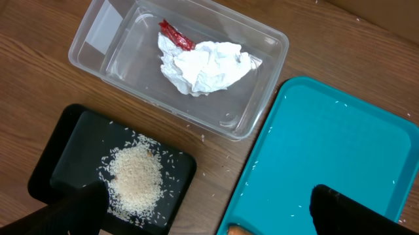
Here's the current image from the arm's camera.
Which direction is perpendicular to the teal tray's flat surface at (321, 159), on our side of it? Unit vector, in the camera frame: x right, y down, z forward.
(-0.01, -0.08, -1.00)
